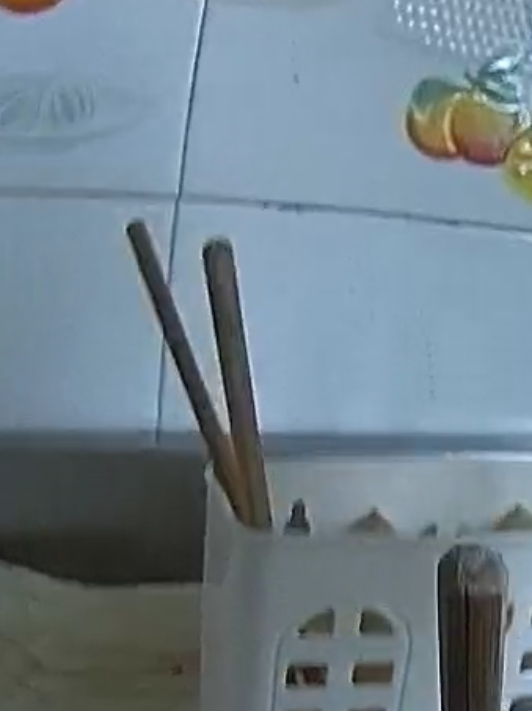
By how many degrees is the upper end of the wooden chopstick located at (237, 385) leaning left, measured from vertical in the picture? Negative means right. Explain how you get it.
Ends: upper (215, 237); lower (263, 532)
Result: 9
